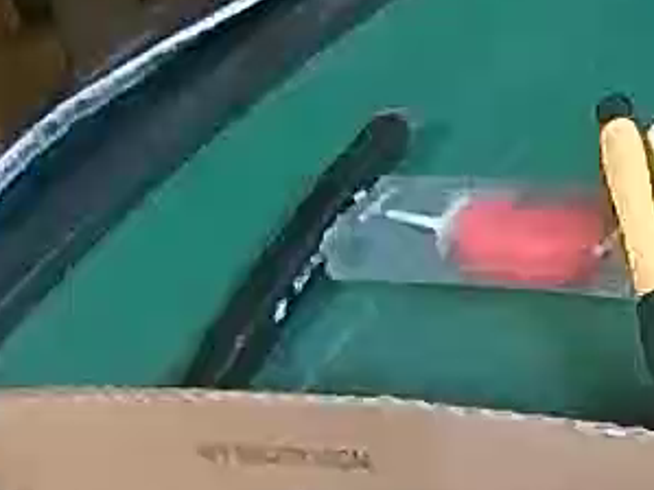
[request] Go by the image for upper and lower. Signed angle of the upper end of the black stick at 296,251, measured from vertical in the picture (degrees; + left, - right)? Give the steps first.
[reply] Ends: upper 399,111; lower 202,398
Result: -34
